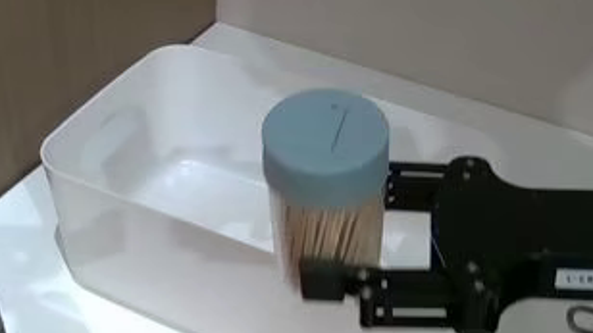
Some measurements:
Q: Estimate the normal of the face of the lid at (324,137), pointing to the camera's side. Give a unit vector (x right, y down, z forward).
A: (-0.01, -0.70, -0.71)
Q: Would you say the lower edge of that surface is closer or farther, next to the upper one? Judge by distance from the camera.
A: closer
